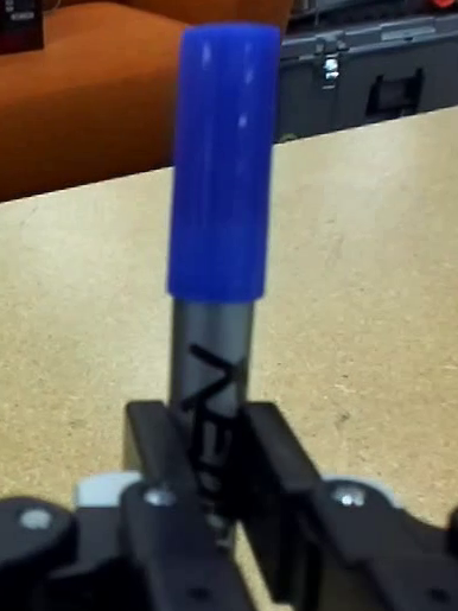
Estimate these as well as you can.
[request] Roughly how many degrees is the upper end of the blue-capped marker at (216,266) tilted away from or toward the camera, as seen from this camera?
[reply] 6° toward the camera
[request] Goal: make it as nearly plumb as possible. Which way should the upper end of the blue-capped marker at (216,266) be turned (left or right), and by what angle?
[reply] Turn it 1° left
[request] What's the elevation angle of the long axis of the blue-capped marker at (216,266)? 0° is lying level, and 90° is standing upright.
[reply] 66°
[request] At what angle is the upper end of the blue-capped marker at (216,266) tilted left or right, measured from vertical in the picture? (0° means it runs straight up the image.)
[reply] 4° right
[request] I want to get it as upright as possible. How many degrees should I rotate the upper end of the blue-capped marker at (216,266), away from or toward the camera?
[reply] Turn it 24° toward the camera
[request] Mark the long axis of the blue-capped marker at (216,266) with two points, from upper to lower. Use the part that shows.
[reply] (233,24) and (201,494)
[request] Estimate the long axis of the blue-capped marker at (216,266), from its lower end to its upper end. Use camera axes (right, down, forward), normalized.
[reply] (0.06, -0.99, -0.15)
